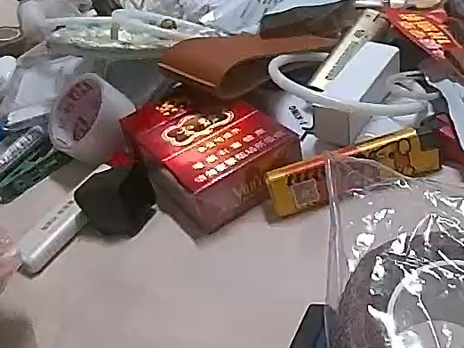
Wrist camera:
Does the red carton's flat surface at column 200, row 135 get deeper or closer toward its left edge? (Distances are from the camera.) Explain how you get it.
Normal (right, down, forward): x=-0.21, y=-0.78, z=-0.58
Result: Deeper.
